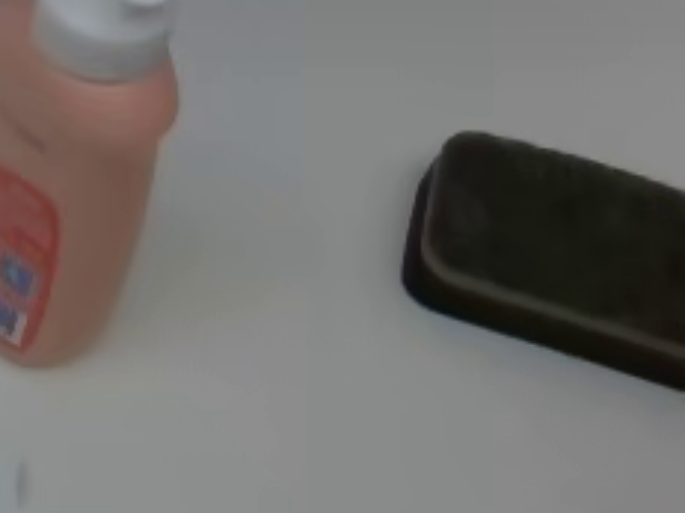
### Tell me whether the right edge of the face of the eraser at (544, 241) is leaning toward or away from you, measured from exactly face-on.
Away from me.

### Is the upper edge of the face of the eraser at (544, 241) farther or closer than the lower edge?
Farther.

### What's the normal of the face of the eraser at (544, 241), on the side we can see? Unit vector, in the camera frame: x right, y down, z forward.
[0.27, -0.54, -0.80]

